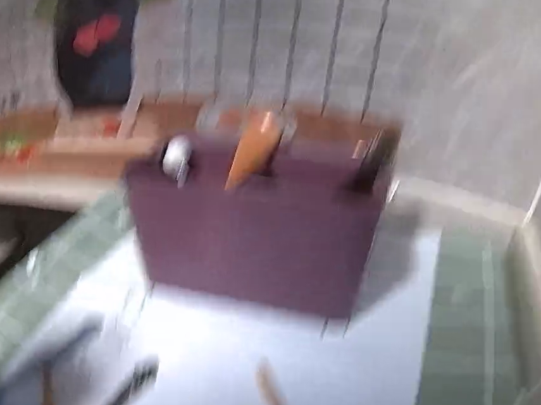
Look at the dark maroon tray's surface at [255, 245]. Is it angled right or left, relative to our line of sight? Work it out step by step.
Normal (right, down, forward): [-0.31, 0.45, -0.84]
Result: Left
